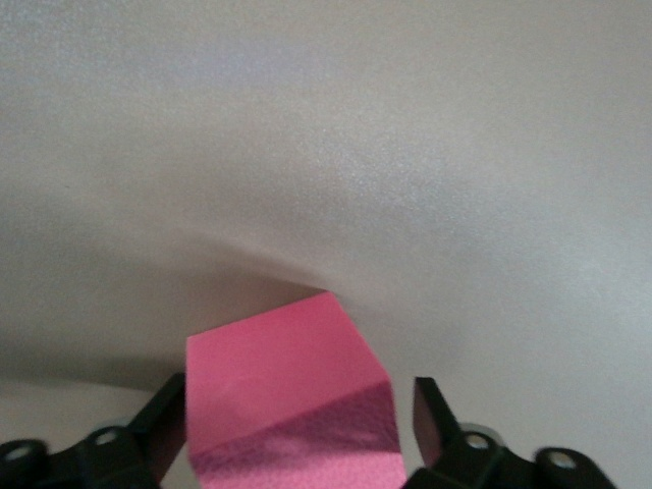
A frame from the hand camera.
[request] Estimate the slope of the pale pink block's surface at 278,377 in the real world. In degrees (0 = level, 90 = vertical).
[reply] 88°
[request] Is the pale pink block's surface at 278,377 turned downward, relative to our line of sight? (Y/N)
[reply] N
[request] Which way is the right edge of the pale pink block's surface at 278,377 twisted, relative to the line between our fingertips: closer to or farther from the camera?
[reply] closer
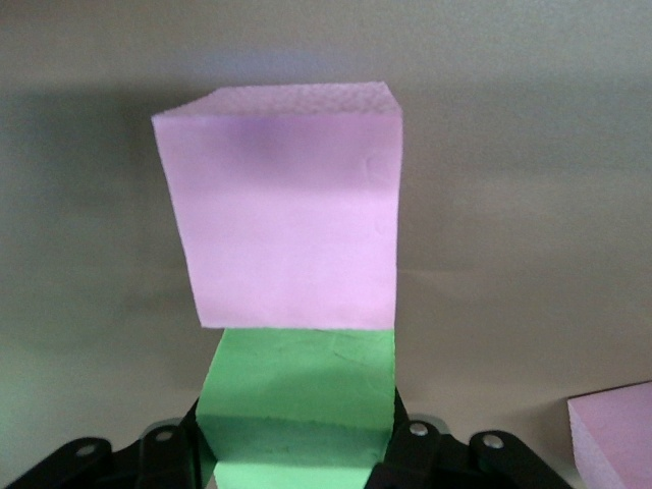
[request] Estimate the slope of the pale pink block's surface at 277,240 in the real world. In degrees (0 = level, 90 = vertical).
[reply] 1°
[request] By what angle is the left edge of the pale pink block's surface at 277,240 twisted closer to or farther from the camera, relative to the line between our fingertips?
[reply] 4° farther
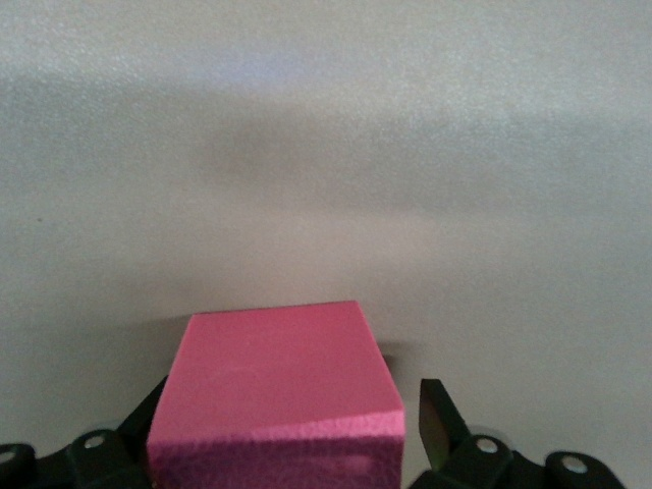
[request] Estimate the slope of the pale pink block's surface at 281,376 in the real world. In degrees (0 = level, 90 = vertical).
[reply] 88°
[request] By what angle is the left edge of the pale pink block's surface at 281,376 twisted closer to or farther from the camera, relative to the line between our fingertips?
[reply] 0°
